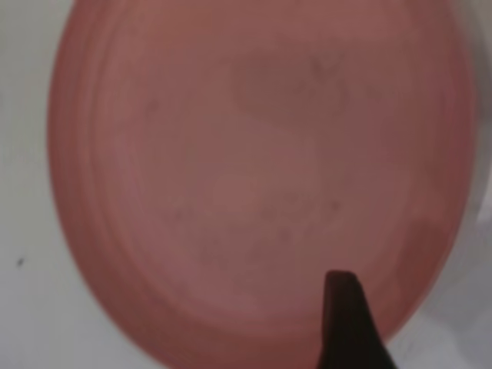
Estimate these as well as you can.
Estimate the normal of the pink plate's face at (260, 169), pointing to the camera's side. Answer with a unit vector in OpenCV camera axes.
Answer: [-0.52, 0.07, -0.85]
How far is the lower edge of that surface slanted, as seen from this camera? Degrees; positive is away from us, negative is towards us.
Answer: 3
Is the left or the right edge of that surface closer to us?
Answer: The right edge
